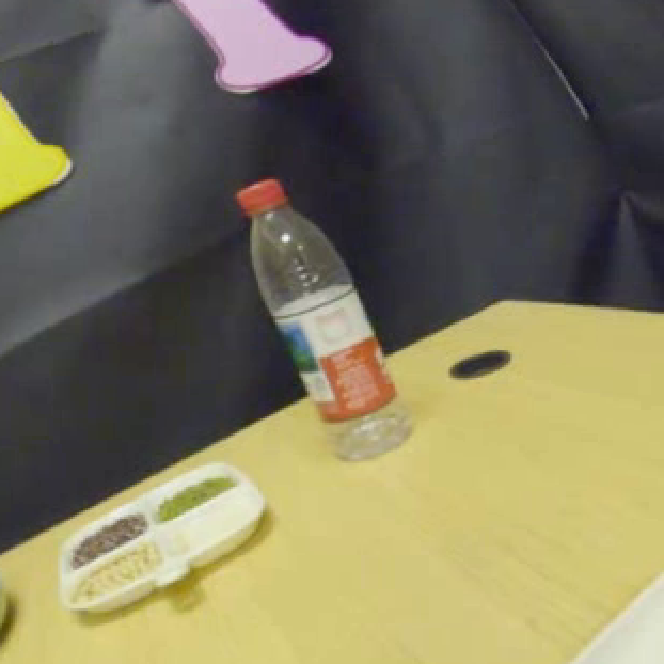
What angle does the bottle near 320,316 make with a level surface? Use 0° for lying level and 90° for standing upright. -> 82 deg
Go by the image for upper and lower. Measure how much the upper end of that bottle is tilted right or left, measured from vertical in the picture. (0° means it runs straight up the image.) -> Left by 24 deg
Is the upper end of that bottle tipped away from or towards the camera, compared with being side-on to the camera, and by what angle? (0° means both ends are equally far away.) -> Towards the camera by 2 deg
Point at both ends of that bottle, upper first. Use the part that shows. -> 256,182 and 375,455
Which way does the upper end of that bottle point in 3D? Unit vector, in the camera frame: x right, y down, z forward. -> (-0.34, -0.94, -0.06)
